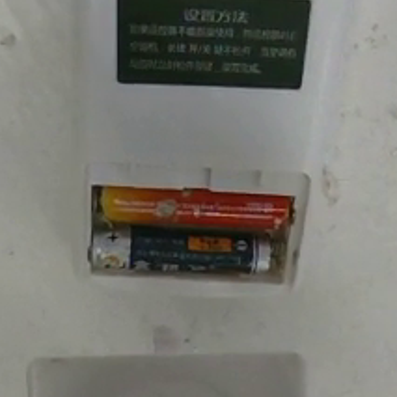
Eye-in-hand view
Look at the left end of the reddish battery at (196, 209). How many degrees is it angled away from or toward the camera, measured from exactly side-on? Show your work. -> Ends: left (101, 203); right (291, 215)
Axis, right to left (right, down, forward): x=-0.99, y=-0.06, z=-0.08
Result: toward by 5 degrees
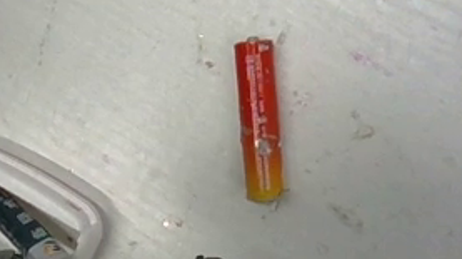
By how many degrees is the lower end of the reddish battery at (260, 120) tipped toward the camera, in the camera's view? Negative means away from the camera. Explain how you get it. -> Ends: lower (266, 201); upper (253, 38)
Axis, upper to lower (right, down, forward): x=0.09, y=1.00, z=0.03
Result: -1
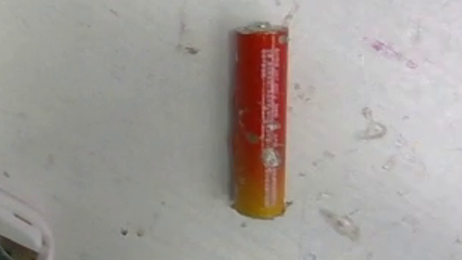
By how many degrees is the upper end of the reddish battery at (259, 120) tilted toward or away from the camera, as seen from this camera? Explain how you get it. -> Ends: upper (260, 22); lower (258, 216)
Axis, lower to upper (right, down, forward): x=0.00, y=-0.97, z=-0.26
Result: toward by 14 degrees
